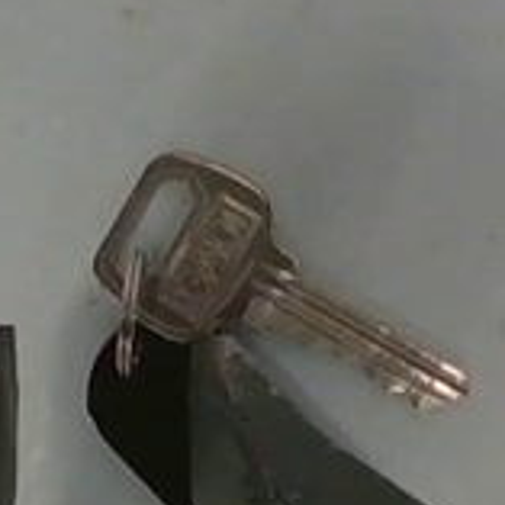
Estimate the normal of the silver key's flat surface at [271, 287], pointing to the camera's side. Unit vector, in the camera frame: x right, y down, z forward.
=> (0.02, -0.06, -1.00)
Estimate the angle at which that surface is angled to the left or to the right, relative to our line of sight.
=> right by 2°
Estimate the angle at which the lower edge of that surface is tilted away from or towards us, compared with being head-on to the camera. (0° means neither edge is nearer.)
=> towards by 2°
